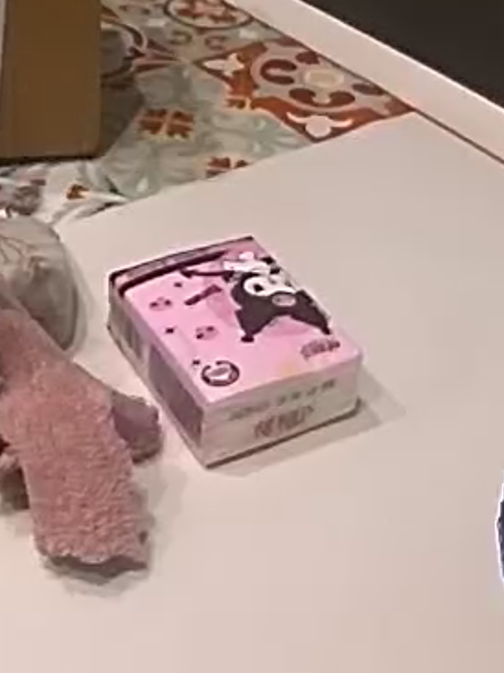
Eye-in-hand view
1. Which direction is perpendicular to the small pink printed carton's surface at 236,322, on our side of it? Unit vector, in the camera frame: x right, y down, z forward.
x=0.06, y=-0.78, z=-0.62
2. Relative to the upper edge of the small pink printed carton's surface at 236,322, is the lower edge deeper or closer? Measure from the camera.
Closer
